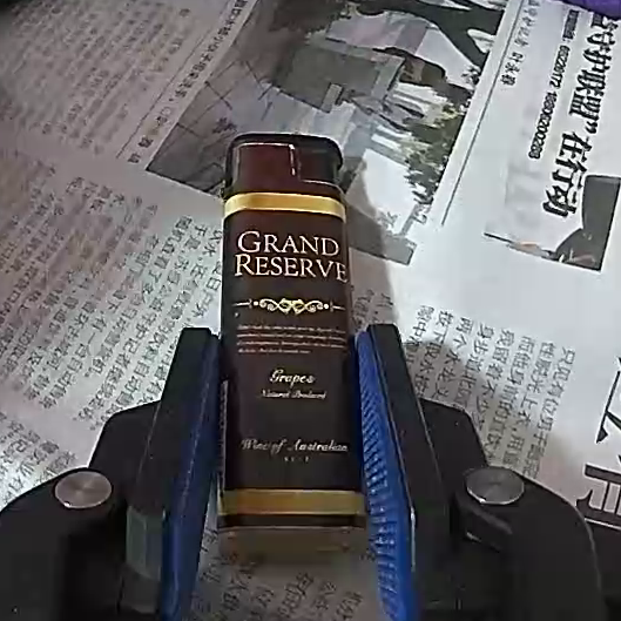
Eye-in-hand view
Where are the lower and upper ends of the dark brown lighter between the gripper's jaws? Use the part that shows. (290, 556) and (285, 134)
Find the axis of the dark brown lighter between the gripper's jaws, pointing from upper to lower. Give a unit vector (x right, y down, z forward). [0.03, 0.93, -0.36]
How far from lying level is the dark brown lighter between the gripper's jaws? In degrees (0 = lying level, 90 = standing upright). 2 degrees
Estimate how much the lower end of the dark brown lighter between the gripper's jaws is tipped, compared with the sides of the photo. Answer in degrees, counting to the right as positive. 1
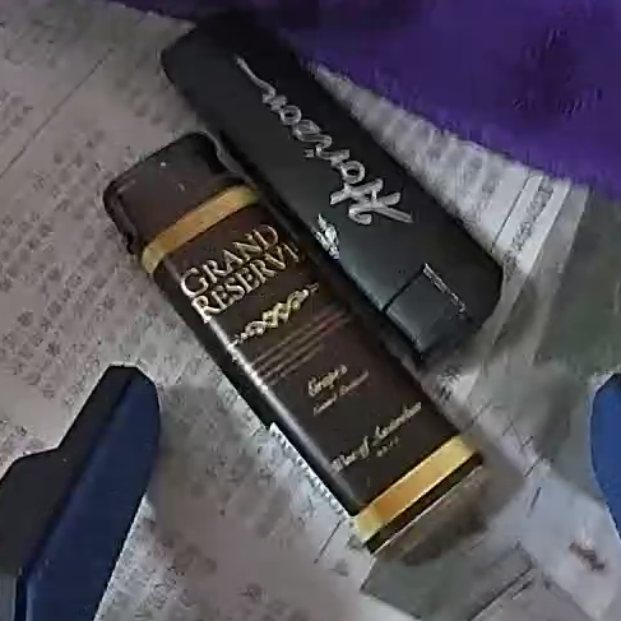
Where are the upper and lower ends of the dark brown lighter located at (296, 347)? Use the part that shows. (145, 155) and (454, 531)
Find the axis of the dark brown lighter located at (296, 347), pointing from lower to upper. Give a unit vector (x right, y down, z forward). [-0.61, -0.72, 0.34]
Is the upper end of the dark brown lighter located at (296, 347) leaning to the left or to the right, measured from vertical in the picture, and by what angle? left by 39 degrees
